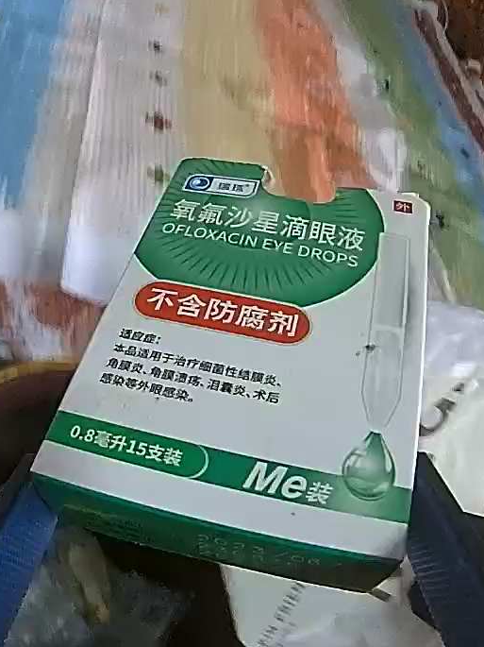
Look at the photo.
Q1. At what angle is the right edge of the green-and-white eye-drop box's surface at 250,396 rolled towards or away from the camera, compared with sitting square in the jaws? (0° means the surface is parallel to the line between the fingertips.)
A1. 0 degrees

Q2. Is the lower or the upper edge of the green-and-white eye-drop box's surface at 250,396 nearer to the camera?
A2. lower

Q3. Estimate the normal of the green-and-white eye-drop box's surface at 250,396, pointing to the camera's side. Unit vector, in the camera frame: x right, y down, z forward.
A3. (0.05, -0.60, -0.80)

